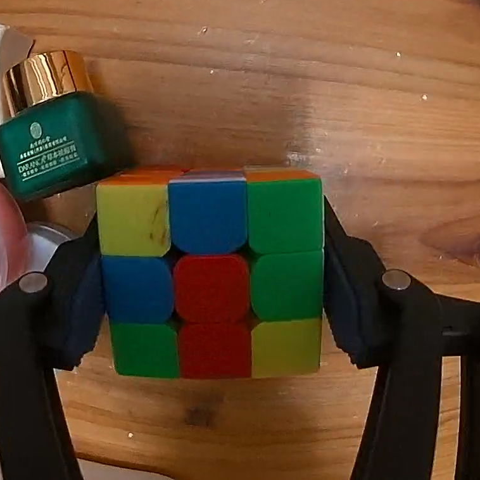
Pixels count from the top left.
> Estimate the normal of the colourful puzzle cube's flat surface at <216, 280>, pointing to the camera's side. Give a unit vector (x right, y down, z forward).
[0.03, 0.24, -0.97]
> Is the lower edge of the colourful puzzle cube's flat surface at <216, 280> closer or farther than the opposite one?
farther
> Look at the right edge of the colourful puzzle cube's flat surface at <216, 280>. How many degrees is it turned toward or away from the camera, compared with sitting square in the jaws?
toward the camera by 2°
